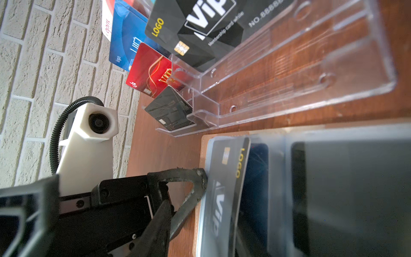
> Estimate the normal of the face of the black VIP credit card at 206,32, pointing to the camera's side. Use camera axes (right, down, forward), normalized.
[-0.20, 0.93, -0.32]
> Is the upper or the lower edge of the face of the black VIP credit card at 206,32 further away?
The lower edge.
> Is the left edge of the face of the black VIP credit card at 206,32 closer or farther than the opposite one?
Farther.
